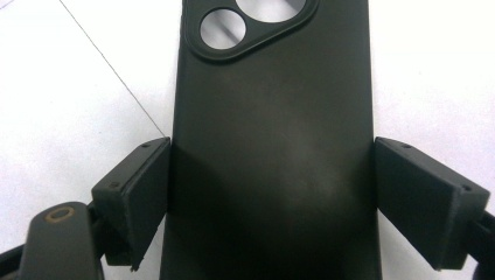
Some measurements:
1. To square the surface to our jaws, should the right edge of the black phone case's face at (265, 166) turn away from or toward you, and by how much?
turn it away from me by 1°
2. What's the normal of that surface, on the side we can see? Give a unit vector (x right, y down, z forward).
x=-0.01, y=-0.16, z=-0.99
